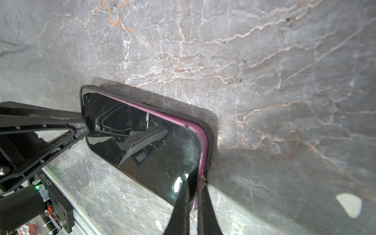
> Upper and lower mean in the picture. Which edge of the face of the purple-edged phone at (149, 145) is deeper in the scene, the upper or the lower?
lower
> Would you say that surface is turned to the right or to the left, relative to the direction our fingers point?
left
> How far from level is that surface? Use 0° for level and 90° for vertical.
2 degrees
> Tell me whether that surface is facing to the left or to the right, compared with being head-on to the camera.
left
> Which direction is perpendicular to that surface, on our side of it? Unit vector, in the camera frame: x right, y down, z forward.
(-0.50, 0.25, -0.83)
